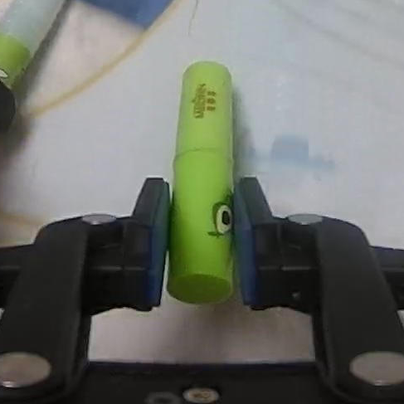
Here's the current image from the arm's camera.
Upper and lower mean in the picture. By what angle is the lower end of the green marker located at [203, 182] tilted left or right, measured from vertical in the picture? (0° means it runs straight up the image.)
left by 2°

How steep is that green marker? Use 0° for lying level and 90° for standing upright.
23°

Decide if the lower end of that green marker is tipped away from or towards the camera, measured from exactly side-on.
towards

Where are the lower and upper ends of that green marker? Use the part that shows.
[197, 303] and [208, 61]

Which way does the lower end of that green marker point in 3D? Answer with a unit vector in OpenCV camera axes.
(-0.03, 0.77, -0.64)

